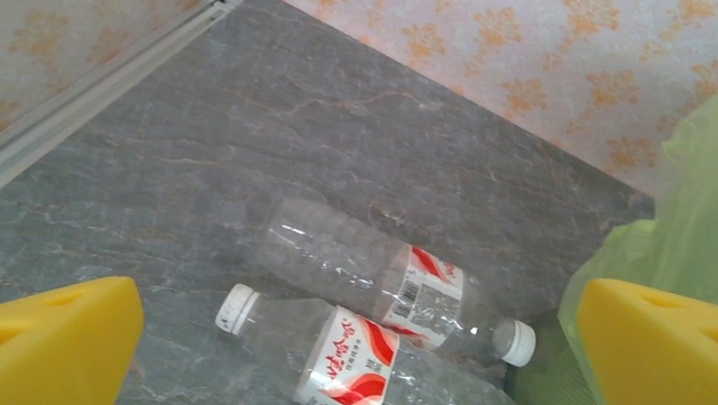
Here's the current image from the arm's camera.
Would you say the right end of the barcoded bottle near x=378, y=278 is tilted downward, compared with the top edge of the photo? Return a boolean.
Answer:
true
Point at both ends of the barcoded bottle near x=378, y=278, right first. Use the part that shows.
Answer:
x=531, y=356 and x=243, y=209
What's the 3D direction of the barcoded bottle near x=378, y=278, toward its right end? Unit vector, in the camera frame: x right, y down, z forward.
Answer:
[0.89, 0.45, 0.04]
